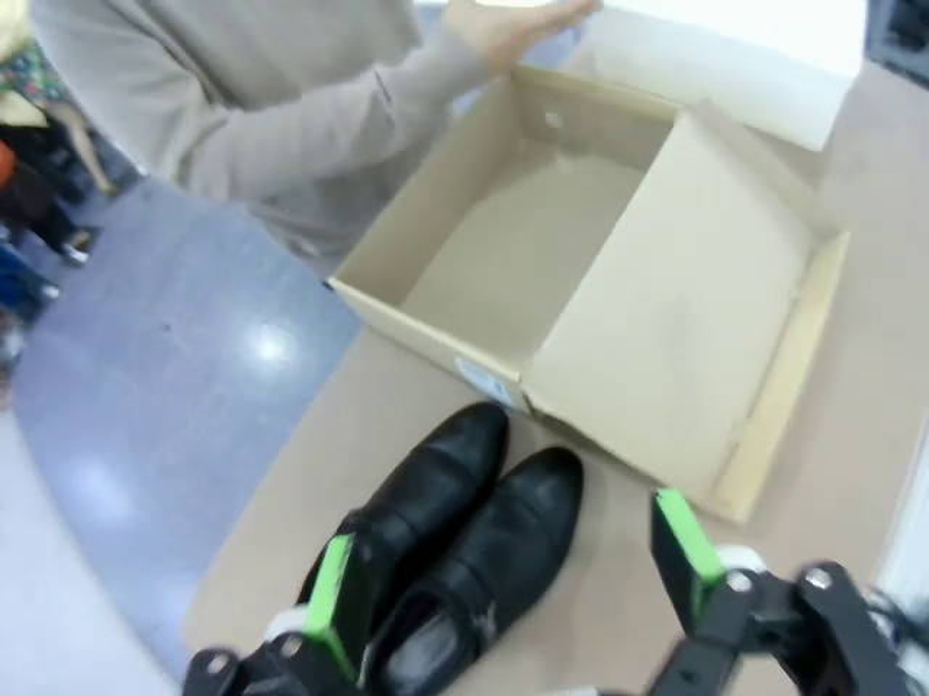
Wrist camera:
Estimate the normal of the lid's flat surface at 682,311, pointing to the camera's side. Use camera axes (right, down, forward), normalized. x=0.24, y=-0.09, z=-0.97
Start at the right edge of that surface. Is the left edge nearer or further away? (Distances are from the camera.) nearer
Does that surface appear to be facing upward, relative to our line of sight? yes
